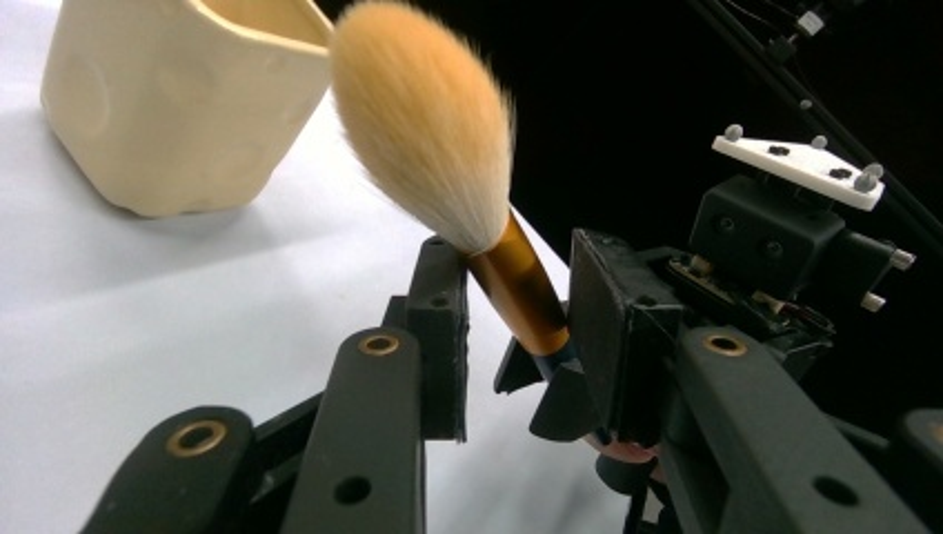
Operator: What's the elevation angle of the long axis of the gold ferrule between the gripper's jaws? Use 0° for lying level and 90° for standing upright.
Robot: 25°
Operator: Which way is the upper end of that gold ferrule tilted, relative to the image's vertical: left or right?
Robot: left
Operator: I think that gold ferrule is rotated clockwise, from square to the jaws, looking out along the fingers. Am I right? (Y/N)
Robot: N
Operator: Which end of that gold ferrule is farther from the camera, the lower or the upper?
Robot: lower
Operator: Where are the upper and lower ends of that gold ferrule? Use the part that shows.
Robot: (487,225) and (554,352)
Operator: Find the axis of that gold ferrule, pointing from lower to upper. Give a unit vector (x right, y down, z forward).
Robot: [-0.44, -0.75, -0.49]
